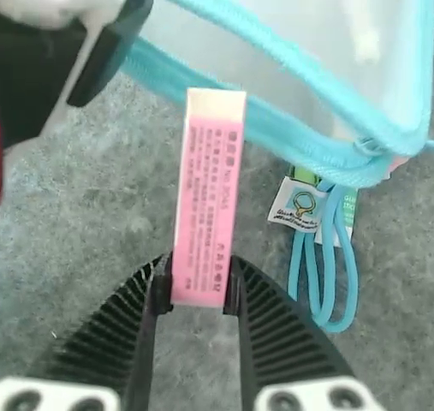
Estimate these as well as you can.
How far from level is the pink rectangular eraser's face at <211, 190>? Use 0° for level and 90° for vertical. 16°
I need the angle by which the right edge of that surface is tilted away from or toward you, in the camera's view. 1° toward
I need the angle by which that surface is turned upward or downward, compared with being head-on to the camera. 8° down
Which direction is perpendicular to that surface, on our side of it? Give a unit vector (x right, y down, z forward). (0.00, 0.17, -0.99)
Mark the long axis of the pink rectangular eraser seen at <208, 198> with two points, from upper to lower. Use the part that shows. <216, 89> and <200, 306>
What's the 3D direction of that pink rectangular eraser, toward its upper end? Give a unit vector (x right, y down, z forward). (0.08, -0.98, -0.17)
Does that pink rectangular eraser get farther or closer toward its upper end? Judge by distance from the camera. Closer
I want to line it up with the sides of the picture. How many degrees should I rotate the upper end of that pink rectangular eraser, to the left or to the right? Turn it 4° left
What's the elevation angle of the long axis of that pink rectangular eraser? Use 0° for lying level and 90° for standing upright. 16°
